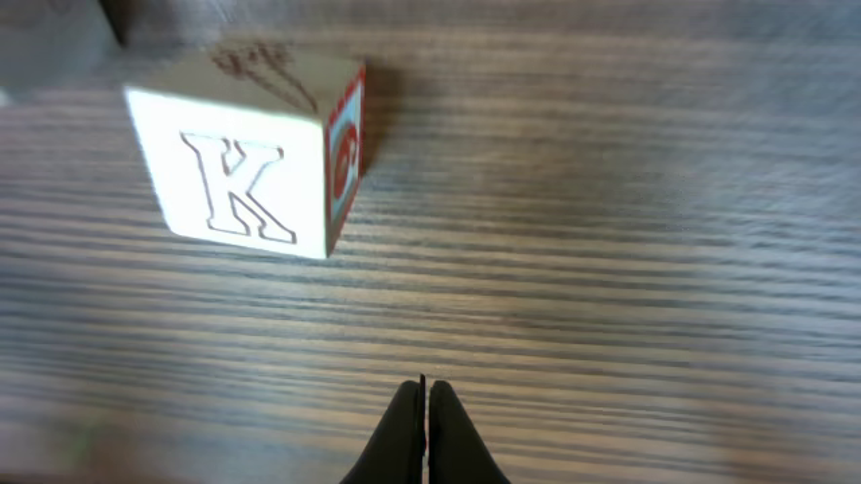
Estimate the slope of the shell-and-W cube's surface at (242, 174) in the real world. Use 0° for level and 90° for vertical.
1 deg
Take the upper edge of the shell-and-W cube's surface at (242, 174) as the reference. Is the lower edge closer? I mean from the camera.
no
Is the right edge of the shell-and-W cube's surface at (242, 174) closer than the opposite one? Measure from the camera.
yes
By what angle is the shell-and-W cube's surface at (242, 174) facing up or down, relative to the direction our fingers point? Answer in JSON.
{"direction": "down", "degrees": 14}
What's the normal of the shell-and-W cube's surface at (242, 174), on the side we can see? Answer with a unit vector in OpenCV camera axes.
(-0.10, 0.62, -0.78)
